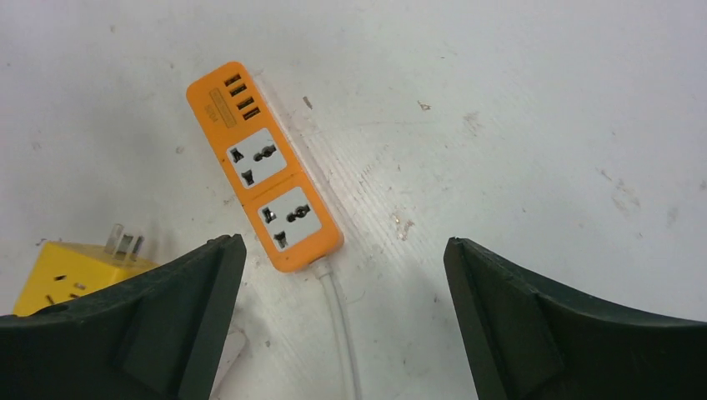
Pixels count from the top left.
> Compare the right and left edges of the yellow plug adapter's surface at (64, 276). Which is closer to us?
the right edge
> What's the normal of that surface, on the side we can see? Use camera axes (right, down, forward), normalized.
x=-0.08, y=-0.21, z=-0.98
